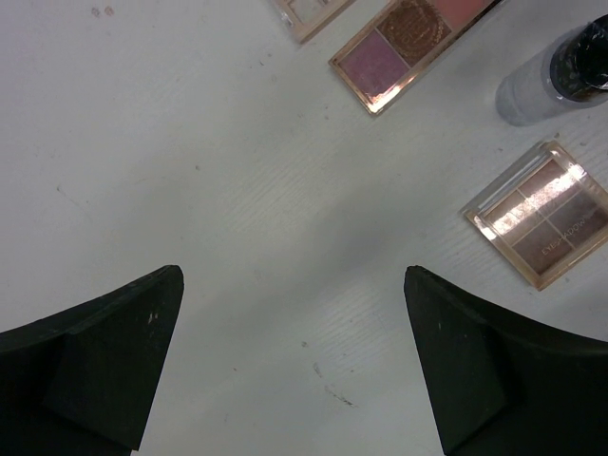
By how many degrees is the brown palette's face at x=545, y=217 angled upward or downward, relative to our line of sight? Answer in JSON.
{"direction": "down", "degrees": 5}
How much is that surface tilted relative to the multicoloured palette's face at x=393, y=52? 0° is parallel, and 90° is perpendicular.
3°
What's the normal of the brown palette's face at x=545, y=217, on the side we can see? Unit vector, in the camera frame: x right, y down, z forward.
(-0.23, 0.11, -0.97)
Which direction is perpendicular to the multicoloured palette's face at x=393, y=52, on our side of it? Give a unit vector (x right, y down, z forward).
(-0.18, 0.11, -0.98)
